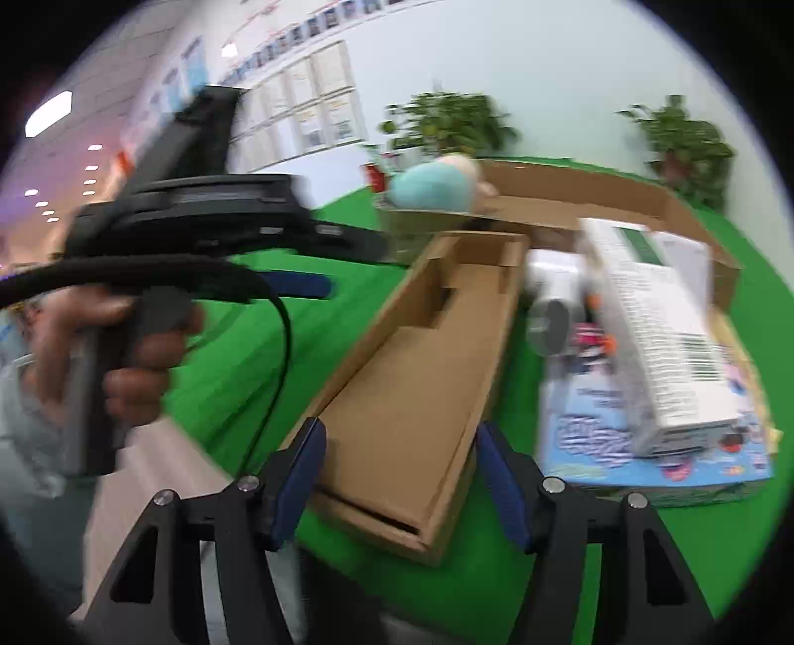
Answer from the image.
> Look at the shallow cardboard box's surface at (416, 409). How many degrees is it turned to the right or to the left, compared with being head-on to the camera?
left by 7 degrees
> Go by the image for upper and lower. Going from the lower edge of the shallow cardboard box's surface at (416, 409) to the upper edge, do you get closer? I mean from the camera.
no
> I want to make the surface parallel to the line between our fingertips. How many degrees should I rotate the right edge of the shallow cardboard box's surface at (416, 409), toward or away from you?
turn it away from me by 7 degrees
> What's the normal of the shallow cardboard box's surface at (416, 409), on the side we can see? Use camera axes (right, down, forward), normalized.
x=-0.13, y=-0.83, z=-0.54
